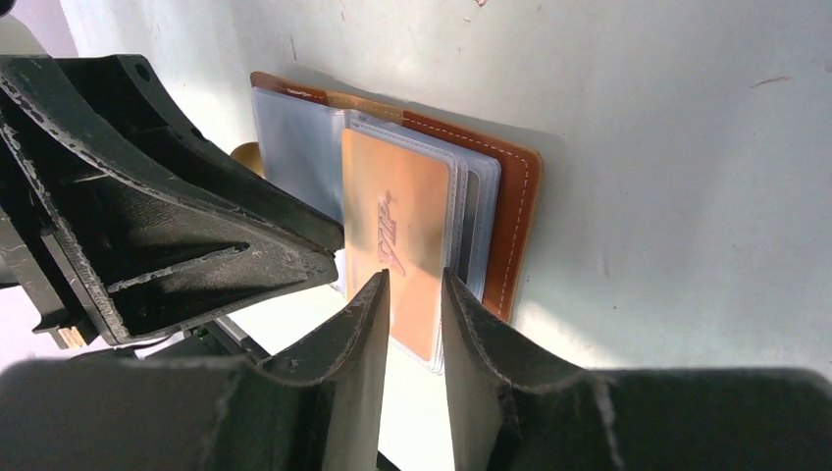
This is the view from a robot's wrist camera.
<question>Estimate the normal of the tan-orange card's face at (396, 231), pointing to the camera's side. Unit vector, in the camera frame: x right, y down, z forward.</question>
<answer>[-0.70, 0.33, -0.63]</answer>
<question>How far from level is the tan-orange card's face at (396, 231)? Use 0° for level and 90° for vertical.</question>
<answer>1 degree</answer>
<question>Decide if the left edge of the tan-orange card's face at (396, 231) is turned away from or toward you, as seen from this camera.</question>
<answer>away</answer>
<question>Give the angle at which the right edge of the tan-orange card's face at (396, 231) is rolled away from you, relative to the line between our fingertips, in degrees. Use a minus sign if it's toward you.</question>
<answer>-44</answer>
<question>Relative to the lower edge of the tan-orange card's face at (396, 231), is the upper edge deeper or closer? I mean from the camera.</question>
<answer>closer</answer>
